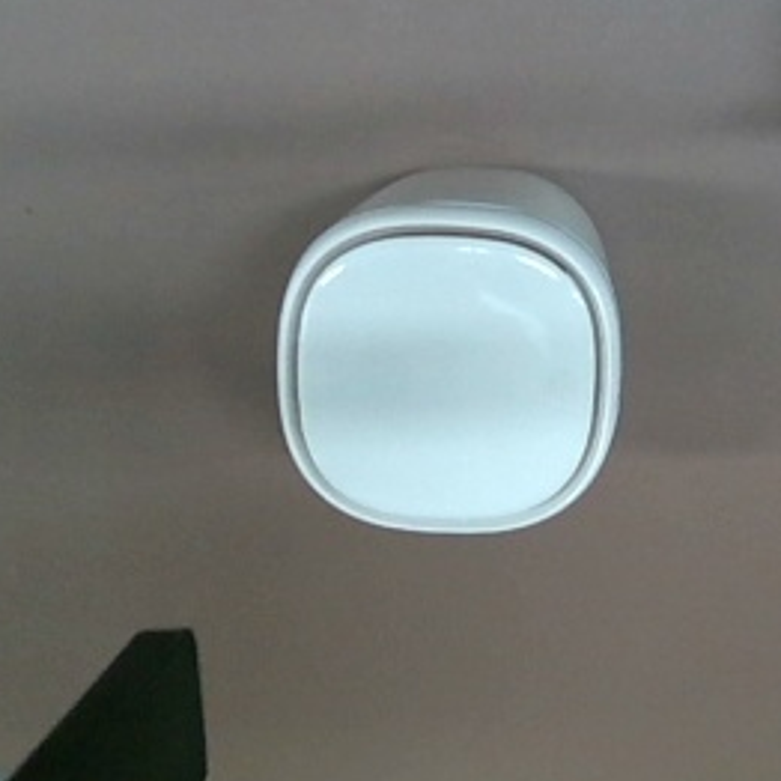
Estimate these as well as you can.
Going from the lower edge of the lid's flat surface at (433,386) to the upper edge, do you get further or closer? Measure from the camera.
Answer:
Closer
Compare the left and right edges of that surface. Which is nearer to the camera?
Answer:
Right
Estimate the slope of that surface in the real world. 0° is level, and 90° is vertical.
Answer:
1°
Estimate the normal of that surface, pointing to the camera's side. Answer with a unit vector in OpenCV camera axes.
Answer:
[-0.17, 0.33, -0.93]
